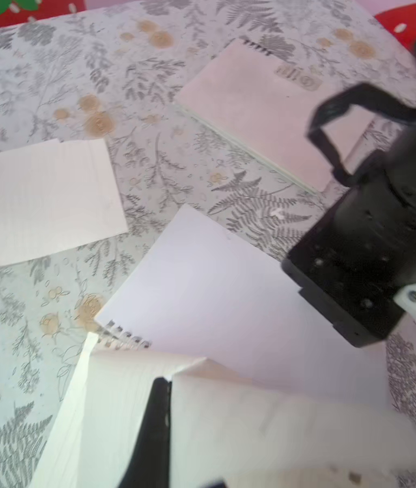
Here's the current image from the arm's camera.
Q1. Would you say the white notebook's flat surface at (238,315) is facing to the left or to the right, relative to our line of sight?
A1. Right

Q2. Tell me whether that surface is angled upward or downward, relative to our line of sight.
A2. Up

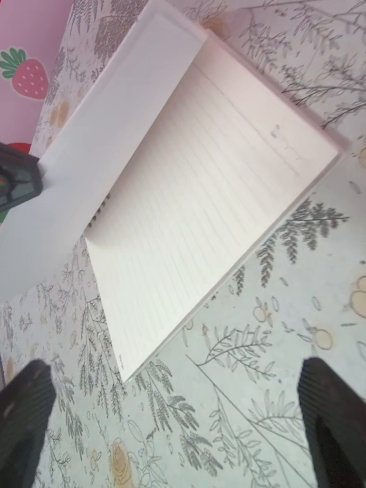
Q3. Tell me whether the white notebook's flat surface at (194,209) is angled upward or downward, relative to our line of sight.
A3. Up

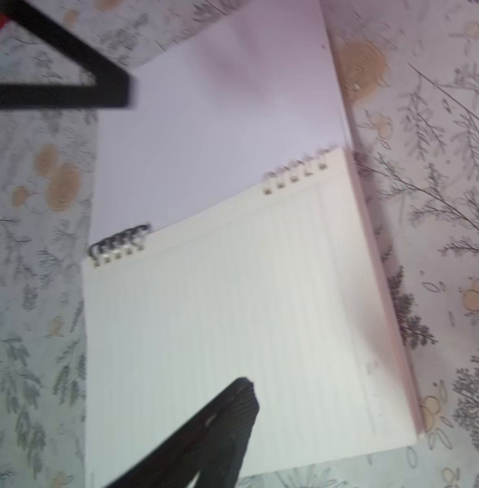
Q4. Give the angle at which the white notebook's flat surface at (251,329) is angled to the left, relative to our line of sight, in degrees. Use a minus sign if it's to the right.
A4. 39

